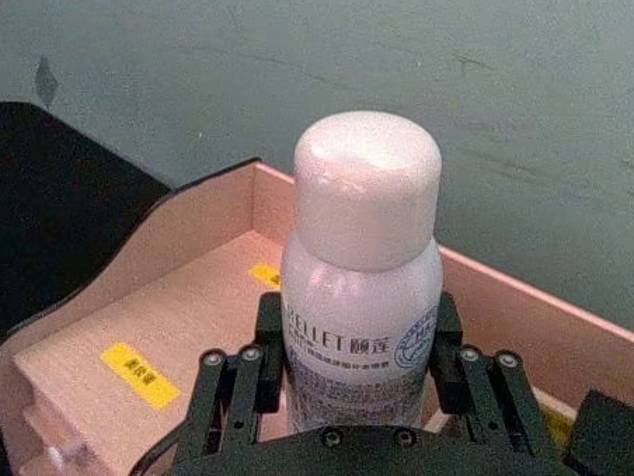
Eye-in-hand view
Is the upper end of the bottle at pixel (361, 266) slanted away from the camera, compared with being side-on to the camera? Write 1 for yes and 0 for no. 0
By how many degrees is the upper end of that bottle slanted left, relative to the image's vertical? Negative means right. -4
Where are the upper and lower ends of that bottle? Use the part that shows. (372, 112) and (348, 438)
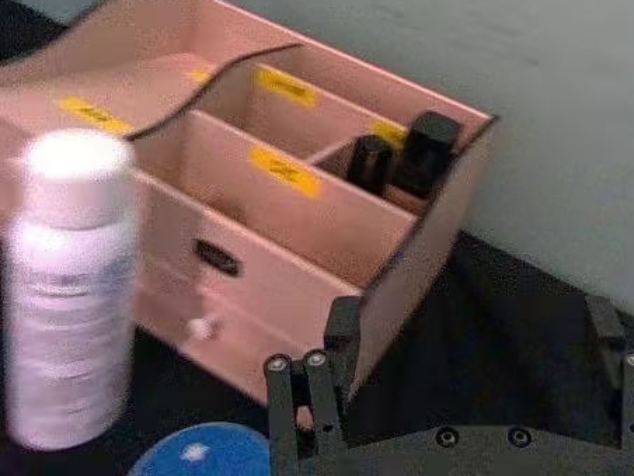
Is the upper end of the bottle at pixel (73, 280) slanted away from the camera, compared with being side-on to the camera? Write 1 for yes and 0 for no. 0
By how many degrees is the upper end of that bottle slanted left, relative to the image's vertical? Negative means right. -4
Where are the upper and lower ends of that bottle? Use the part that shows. (82, 130) and (61, 449)
